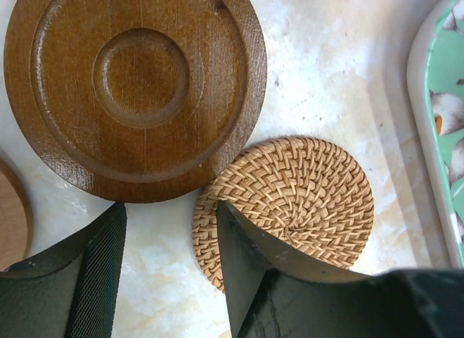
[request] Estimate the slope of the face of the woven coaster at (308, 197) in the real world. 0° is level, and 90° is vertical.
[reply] 2 degrees
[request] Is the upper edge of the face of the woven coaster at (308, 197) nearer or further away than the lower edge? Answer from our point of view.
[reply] Nearer
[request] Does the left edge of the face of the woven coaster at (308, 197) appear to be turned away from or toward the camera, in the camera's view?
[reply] Toward
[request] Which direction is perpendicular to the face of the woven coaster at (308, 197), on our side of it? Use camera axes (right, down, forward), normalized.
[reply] (0.31, 0.26, -0.91)
